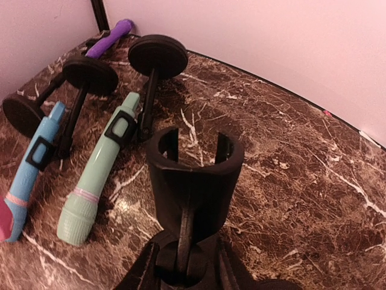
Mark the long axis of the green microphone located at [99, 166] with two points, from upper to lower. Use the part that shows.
[137, 93] and [67, 242]
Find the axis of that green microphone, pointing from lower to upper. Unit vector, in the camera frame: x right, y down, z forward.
(0.28, -0.85, 0.46)
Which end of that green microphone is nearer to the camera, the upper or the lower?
The lower end.
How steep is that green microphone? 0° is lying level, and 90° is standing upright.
6 degrees.
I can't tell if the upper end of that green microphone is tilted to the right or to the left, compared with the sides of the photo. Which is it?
To the right.
